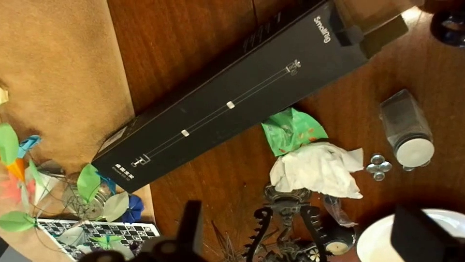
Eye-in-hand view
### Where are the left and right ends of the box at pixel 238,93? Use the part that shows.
100,174 and 394,0

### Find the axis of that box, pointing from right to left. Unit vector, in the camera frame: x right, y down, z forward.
x=-0.79, y=0.41, z=0.46

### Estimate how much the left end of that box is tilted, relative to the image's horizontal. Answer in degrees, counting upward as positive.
-31

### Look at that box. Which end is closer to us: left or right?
right

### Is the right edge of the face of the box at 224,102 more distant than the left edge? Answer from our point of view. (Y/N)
N

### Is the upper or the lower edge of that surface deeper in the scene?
lower

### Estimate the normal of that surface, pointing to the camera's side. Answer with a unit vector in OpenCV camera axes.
x=-0.16, y=0.59, z=-0.79

